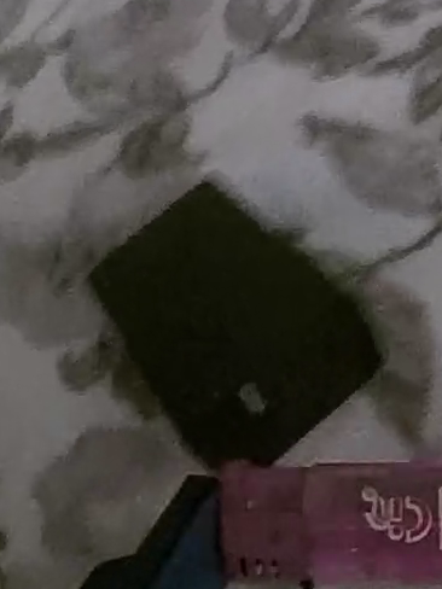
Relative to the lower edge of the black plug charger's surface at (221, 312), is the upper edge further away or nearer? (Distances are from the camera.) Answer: further away
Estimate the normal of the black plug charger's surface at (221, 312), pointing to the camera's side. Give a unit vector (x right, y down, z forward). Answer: (-0.40, -0.53, -0.74)
